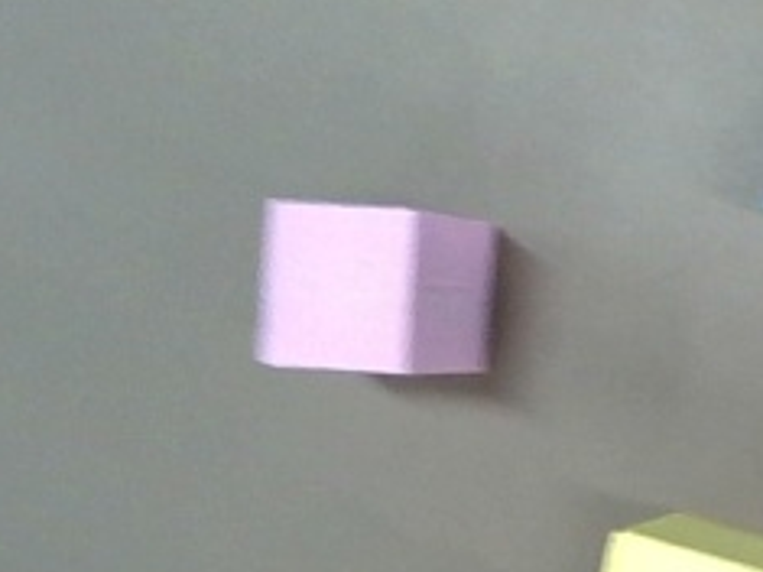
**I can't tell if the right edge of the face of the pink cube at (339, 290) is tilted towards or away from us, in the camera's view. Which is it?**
Towards us.

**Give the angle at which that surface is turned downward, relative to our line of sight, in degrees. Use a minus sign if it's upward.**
-2

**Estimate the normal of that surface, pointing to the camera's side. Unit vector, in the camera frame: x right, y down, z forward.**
x=-0.54, y=-0.03, z=-0.84

